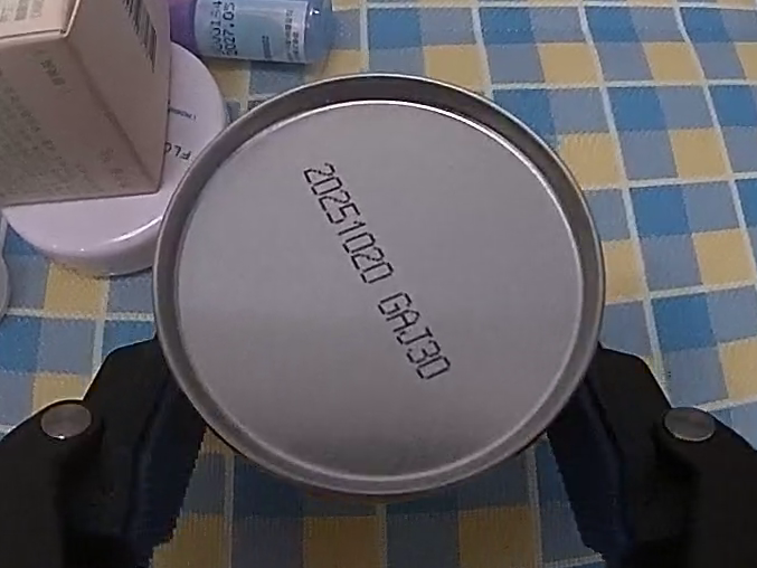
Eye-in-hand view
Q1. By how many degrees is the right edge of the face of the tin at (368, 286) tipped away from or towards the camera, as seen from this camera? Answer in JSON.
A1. {"direction": "towards", "degrees": 1}

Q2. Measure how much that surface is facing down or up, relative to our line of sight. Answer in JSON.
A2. {"direction": "up", "degrees": 9}

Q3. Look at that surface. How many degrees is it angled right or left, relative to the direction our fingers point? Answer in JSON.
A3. {"direction": "left", "degrees": 1}

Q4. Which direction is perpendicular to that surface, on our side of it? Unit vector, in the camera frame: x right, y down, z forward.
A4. x=-0.01, y=-0.16, z=-0.99

